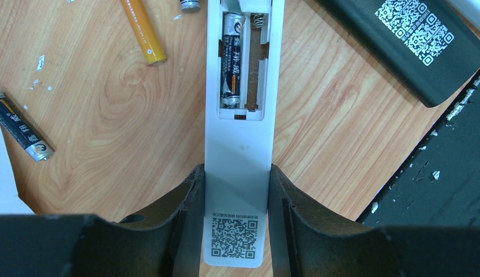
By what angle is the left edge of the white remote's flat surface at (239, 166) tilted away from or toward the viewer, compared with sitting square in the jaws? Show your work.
Normal (right, down, forward): x=0.02, y=0.16, z=-0.99
Line between the fingertips: x=1.00, y=0.01, z=0.01
Result: 1 deg toward the viewer
